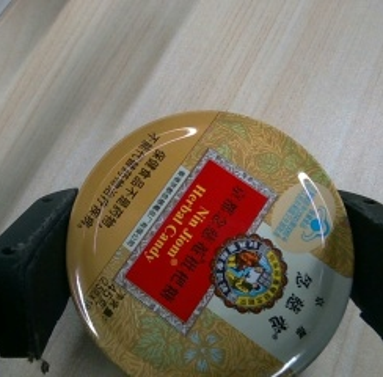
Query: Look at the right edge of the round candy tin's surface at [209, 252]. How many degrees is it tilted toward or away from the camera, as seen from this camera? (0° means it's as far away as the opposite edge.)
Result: Away by 7 deg
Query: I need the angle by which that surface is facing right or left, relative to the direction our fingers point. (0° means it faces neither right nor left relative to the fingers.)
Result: Right by 1 deg
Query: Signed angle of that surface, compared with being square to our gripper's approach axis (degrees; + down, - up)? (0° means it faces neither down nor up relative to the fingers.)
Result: -31
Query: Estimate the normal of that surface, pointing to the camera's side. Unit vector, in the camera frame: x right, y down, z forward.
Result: (0.06, -0.23, -0.97)
